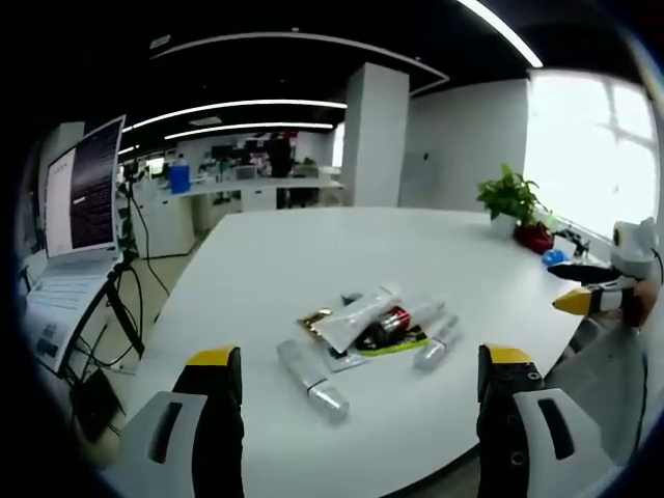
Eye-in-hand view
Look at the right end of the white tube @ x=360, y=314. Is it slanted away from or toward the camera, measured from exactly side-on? Away.
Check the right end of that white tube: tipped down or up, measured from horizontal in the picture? Up.
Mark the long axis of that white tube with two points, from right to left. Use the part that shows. x=396, y=286 and x=323, y=340
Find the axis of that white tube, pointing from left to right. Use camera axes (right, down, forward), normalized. x=0.73, y=-0.28, z=0.63
